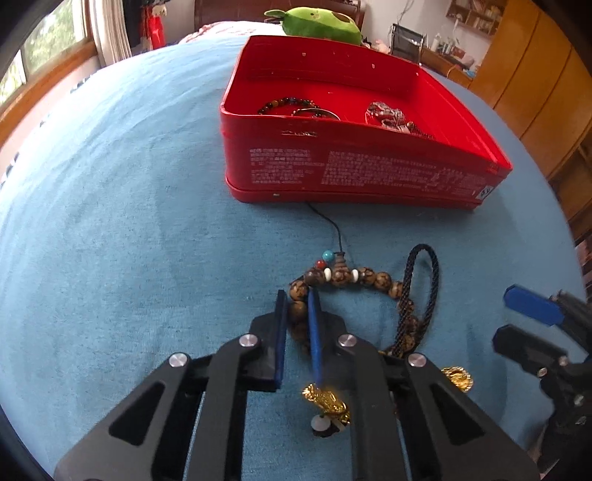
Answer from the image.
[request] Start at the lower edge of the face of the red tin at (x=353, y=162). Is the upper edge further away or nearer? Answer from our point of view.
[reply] nearer
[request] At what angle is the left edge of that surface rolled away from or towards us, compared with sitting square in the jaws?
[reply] towards us by 6°
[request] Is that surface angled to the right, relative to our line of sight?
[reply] yep
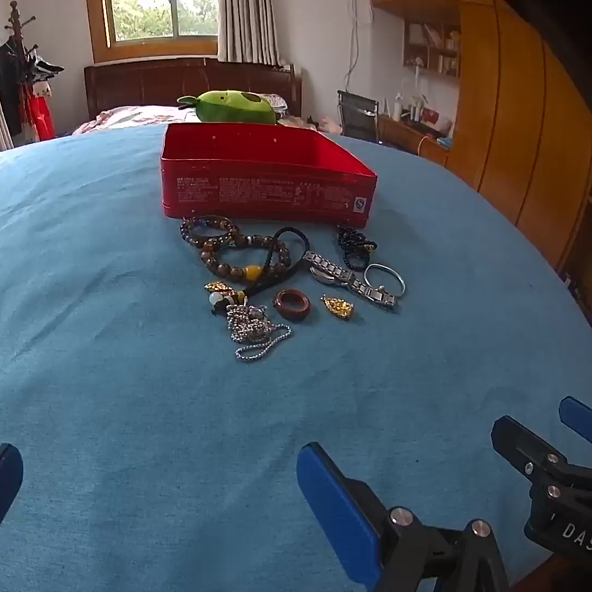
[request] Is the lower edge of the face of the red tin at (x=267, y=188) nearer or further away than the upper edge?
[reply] further away
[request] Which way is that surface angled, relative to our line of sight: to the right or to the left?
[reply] to the right
